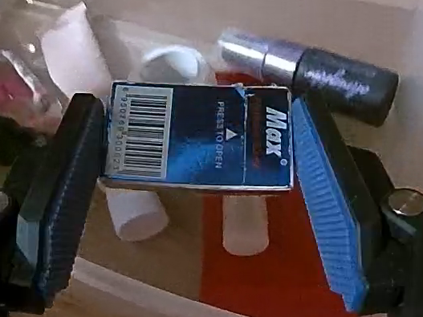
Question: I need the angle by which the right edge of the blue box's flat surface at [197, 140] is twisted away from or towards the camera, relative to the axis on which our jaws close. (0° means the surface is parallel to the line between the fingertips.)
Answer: 1° towards

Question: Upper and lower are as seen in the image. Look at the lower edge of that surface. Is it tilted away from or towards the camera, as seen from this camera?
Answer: Towards

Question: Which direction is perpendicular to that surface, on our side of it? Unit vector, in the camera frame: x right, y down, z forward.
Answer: [0.03, -0.27, -0.96]

